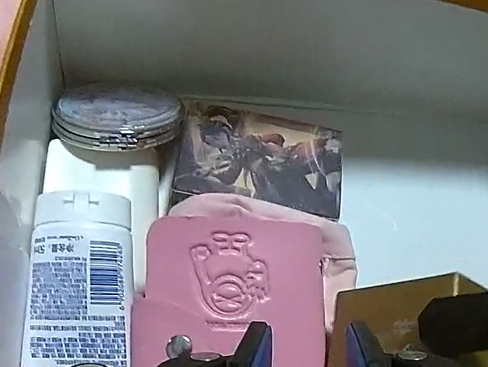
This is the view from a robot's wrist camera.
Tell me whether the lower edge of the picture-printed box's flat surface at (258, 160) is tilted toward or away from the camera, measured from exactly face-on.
Toward the camera

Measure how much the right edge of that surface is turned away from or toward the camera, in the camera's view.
Away from the camera by 12 degrees

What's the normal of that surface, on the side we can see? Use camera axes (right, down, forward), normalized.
(0.16, -0.48, -0.86)

